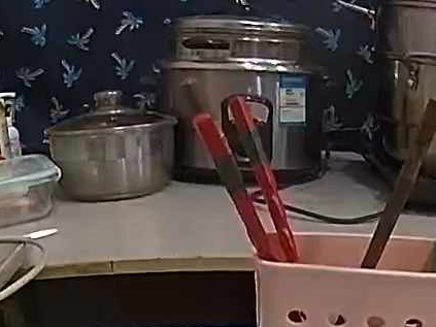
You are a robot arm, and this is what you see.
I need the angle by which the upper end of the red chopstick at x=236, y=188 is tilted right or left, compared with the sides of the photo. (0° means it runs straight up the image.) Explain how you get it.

Ends: upper x=199, y=111; lower x=270, y=265
Result: left by 25 degrees

